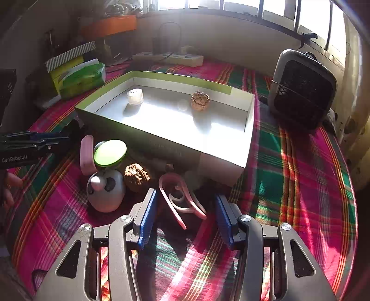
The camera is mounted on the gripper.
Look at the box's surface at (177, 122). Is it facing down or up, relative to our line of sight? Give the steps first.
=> Normal (right, down, forward): (0.02, -0.63, -0.78)
Result: up
